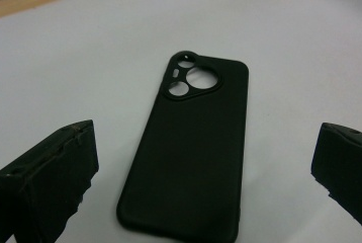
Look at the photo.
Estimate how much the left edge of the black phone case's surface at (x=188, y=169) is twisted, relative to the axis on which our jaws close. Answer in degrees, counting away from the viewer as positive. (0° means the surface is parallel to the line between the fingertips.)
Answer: 0
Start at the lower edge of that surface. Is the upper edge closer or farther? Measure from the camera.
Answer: Farther
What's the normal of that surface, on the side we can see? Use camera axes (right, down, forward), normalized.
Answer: (-0.01, -0.54, -0.84)
